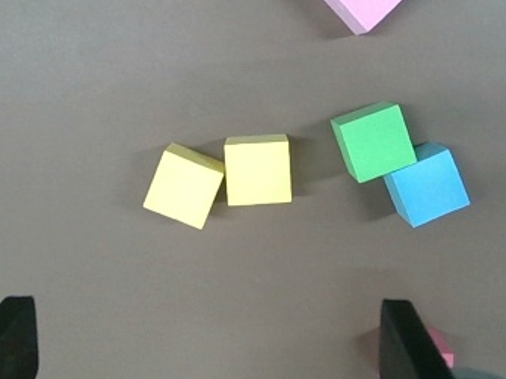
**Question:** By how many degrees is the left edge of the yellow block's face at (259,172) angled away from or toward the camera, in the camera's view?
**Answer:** toward by 2 degrees

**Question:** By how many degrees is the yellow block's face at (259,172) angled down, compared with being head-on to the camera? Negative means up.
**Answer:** 10

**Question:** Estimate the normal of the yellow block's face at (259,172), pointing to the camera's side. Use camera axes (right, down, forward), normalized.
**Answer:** (0.02, 0.20, -0.98)

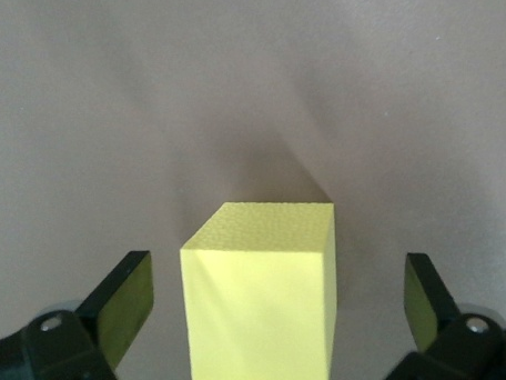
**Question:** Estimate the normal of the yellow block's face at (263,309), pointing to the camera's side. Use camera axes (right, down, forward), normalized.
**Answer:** (-0.22, 0.28, -0.93)

